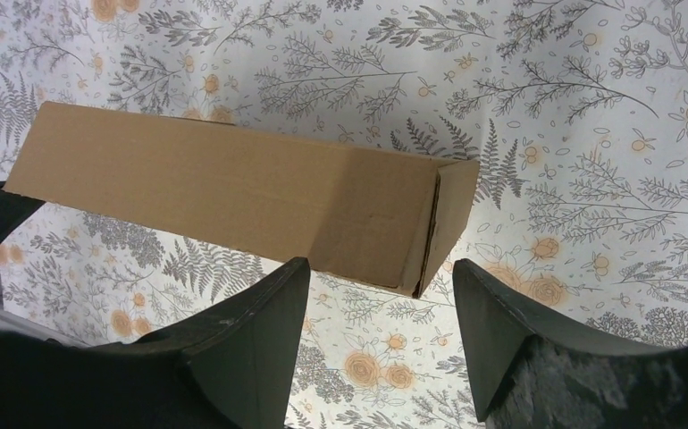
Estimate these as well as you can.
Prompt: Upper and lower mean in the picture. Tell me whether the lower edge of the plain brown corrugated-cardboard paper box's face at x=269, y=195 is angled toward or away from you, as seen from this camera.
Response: toward

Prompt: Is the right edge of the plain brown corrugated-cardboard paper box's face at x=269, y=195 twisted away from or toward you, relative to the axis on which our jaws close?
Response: toward

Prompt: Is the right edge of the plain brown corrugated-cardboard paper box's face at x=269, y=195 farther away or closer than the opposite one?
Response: closer

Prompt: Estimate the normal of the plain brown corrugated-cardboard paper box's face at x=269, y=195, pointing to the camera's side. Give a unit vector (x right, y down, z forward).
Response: (-0.32, -0.20, -0.93)

